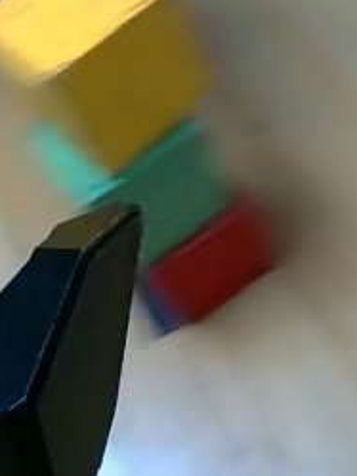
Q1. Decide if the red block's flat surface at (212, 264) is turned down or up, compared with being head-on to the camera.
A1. Down.

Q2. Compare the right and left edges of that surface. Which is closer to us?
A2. Left.

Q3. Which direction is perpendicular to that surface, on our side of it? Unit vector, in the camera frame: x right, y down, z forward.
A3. (0.53, 0.57, -0.63)

